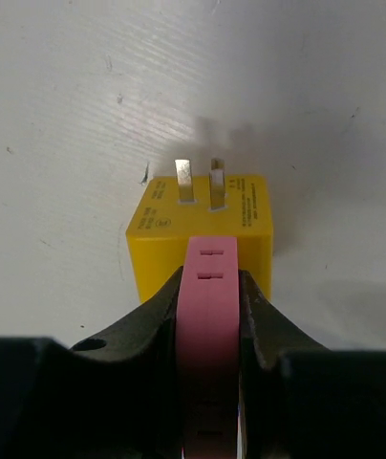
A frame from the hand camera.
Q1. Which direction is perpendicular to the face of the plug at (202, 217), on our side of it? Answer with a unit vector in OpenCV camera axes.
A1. [-0.09, -0.84, -0.53]

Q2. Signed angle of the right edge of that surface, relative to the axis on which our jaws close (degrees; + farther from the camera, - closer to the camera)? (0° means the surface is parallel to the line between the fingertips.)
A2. -2

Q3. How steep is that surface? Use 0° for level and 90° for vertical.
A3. 89°

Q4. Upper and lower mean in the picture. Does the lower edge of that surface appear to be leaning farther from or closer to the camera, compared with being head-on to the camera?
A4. closer

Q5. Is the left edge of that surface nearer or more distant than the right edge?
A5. more distant

